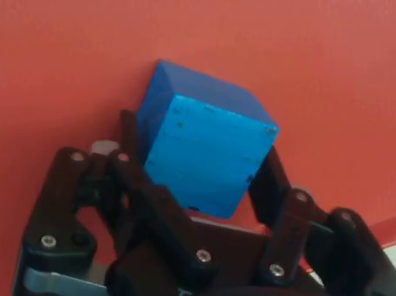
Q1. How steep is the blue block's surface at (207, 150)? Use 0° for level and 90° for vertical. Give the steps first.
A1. Normal (right, down, forward): x=0.14, y=0.43, z=-0.89
Up: x=0.21, y=0.45, z=-0.87
Result: 5°

